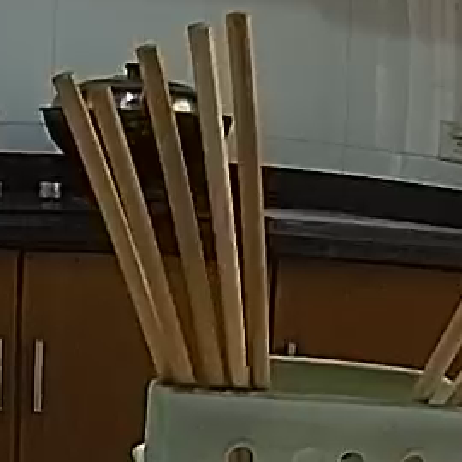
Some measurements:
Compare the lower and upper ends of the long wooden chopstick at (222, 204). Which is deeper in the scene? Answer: The lower end
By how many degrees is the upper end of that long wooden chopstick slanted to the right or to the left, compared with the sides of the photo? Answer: To the left by 6 deg
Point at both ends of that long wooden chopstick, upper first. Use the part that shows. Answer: (199, 23) and (239, 387)
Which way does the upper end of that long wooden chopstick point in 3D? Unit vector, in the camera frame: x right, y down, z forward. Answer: (-0.07, -0.86, -0.50)
